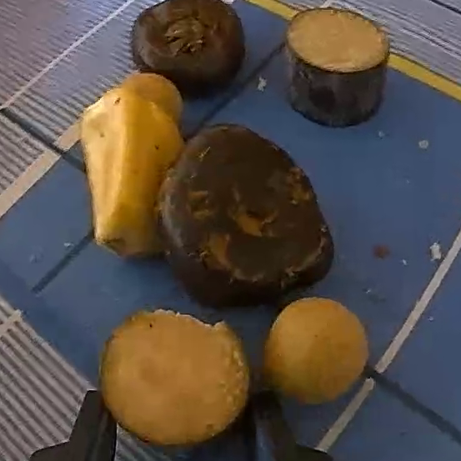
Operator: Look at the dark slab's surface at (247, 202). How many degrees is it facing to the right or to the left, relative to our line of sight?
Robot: 21 degrees right.
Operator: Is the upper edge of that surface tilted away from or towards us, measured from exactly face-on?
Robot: Away.
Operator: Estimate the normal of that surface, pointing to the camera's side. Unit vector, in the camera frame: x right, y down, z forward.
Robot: [0.31, -0.32, -0.90]
